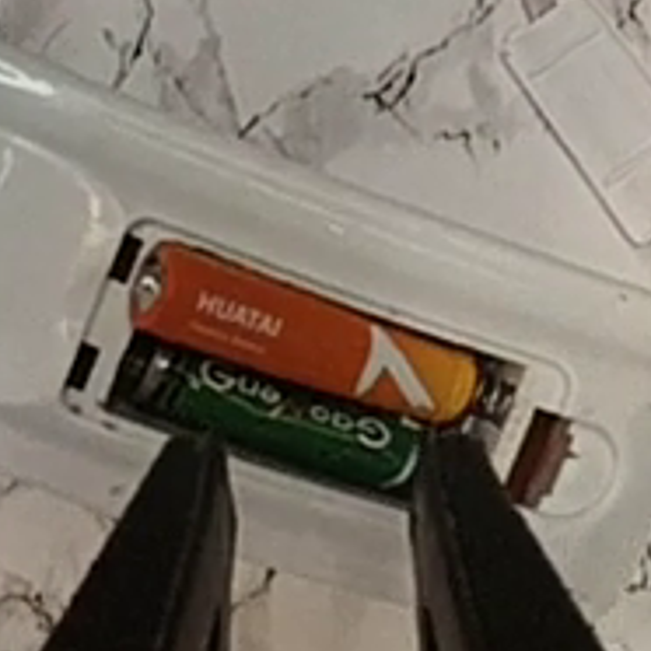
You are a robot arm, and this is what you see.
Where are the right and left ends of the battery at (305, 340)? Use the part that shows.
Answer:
(479, 398) and (134, 276)
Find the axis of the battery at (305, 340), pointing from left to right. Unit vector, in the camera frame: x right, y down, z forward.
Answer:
x=0.90, y=0.33, z=0.29
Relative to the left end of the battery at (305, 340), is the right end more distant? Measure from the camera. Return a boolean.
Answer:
true
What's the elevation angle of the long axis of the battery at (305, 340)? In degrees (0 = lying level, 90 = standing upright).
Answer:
38 degrees
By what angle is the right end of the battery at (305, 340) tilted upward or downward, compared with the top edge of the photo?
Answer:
19 degrees down
